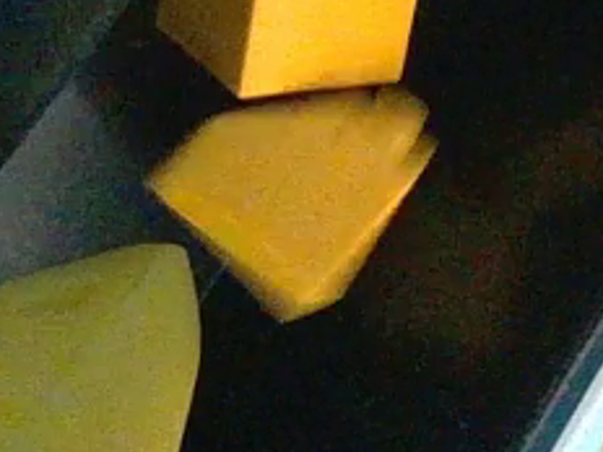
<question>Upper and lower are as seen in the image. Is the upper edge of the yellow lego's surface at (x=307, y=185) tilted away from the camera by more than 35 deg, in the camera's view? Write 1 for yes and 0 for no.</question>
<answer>0</answer>
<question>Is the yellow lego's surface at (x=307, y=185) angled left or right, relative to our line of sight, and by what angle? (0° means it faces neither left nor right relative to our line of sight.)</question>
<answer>7 deg right</answer>
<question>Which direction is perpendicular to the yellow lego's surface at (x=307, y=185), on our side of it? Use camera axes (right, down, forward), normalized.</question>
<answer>x=0.10, y=-0.31, z=-0.94</answer>
